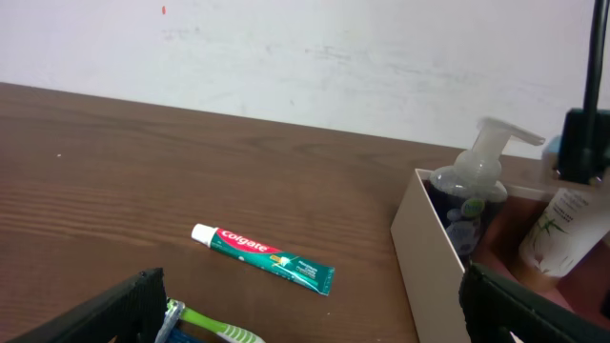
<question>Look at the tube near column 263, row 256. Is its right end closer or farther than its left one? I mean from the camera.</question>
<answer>closer</answer>
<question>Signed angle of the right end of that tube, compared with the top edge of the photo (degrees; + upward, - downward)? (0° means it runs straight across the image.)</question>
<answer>-21</answer>
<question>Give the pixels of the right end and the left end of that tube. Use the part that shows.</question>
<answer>column 332, row 282 and column 192, row 230</answer>
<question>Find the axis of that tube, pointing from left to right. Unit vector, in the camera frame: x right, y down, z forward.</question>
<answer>x=0.94, y=0.32, z=-0.11</answer>
